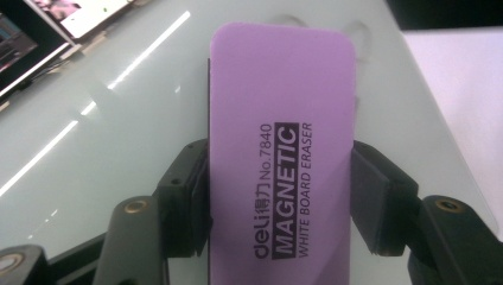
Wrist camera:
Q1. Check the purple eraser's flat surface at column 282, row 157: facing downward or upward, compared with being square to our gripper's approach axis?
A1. Up.

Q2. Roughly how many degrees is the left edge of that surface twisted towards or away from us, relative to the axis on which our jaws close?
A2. Towards by 5 degrees.

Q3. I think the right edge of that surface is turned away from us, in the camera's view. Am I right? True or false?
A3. True.

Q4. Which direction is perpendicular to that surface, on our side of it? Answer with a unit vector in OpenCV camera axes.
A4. (0.09, -0.01, -1.00)

